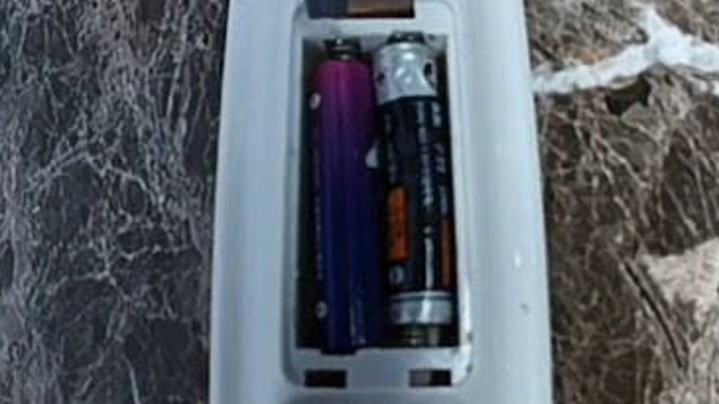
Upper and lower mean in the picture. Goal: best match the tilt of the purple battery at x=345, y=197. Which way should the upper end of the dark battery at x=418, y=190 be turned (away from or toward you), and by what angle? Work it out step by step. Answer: Ends: upper x=408, y=34; lower x=426, y=346
Axis, lower to upper (right, down, forward): x=-0.03, y=-0.96, z=0.27
Other ends: upper x=342, y=42; lower x=349, y=351
Other axis, lower to upper: x=-0.03, y=-0.96, z=0.26
Result: 0 degrees.
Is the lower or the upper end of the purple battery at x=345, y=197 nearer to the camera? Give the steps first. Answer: Ends: upper x=342, y=42; lower x=349, y=351
Axis, lower to upper (right, down, forward): x=-0.03, y=-0.96, z=0.26
Result: Lower.
